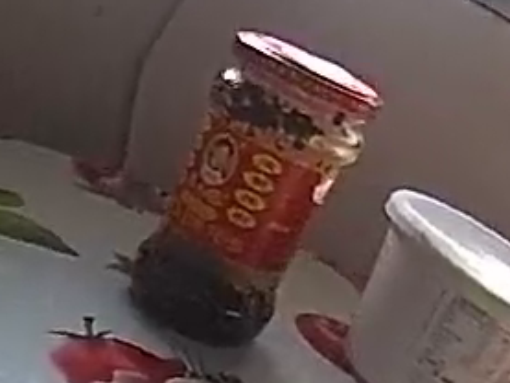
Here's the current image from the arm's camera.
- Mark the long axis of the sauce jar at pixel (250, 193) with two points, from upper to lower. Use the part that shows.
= (322, 57) and (176, 331)
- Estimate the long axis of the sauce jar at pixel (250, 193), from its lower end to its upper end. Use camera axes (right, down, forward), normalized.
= x=0.46, y=-0.86, z=-0.23
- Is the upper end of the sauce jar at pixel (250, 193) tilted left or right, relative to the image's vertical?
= right
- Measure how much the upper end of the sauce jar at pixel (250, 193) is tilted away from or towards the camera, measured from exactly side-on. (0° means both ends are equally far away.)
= 14 degrees towards
